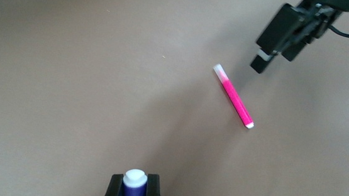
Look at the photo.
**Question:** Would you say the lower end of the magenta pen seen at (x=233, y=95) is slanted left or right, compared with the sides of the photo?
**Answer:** Right

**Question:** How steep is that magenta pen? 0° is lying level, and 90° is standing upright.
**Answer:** 2 deg

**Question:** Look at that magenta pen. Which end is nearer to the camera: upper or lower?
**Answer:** The lower end

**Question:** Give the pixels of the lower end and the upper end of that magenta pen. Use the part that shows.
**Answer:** (x=251, y=128) and (x=216, y=64)

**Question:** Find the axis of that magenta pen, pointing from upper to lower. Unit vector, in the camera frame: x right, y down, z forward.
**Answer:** (0.42, 0.87, -0.24)

